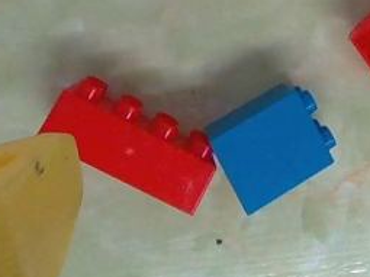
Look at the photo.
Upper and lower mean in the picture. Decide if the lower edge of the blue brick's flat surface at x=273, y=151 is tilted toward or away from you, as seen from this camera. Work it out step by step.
Normal (right, down, forward): x=0.02, y=0.18, z=-0.98
Result: away
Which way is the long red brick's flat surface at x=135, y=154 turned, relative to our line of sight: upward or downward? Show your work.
Normal (right, down, forward): x=0.02, y=0.14, z=-0.99
Result: down
